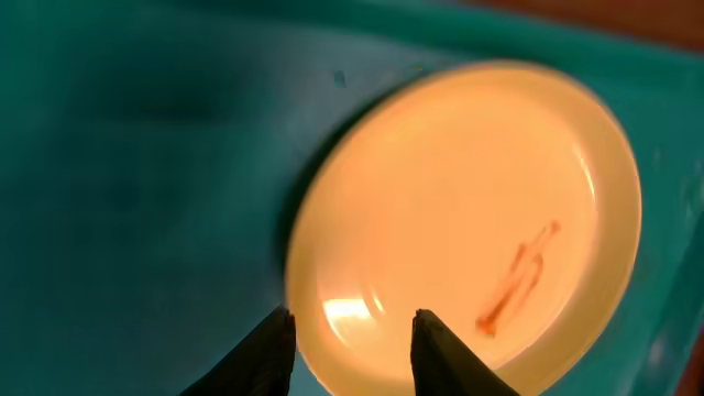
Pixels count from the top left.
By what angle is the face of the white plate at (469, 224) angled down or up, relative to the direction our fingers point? 11 degrees up
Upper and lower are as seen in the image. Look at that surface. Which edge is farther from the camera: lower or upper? the lower edge
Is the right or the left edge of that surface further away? the right edge
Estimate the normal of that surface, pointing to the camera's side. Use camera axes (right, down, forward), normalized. x=0.25, y=0.25, z=-0.94
